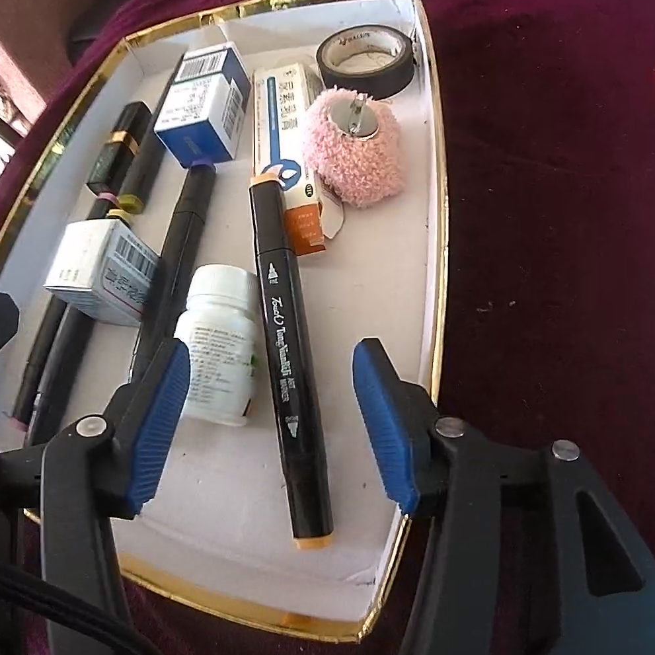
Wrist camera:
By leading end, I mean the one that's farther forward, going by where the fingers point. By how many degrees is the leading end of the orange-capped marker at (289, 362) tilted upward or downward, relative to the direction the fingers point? 50° upward.
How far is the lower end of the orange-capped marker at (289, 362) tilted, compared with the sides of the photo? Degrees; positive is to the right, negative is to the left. 8
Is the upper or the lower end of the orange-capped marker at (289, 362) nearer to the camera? The lower end.
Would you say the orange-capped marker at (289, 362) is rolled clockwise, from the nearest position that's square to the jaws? No.
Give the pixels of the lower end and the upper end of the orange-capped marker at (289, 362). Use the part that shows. (316, 544) and (262, 177)
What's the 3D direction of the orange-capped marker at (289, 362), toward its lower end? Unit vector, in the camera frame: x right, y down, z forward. (0.18, 0.96, -0.22)
